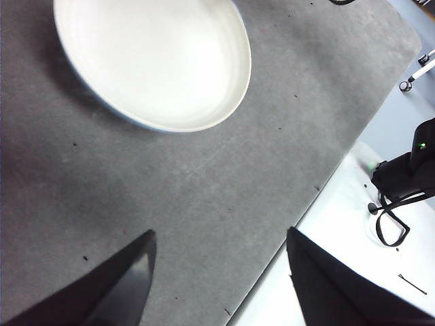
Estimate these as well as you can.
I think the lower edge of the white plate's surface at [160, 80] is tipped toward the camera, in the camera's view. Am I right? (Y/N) Y
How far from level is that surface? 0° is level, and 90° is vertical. 17 deg
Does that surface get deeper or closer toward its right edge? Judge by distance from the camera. Deeper
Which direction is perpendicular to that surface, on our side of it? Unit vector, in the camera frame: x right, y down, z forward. [0.39, -0.09, -0.92]
